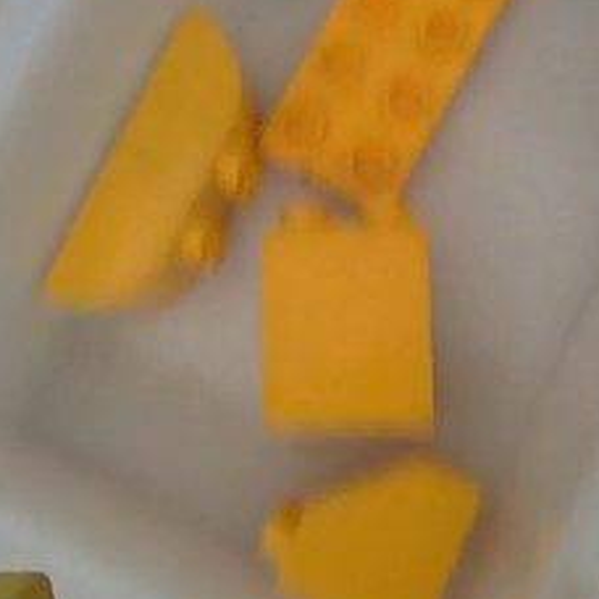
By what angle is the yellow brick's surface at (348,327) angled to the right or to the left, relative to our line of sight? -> left by 3 degrees
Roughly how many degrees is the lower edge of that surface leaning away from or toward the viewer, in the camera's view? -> toward by 6 degrees
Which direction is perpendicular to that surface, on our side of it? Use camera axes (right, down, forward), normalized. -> (-0.10, -0.13, -0.99)
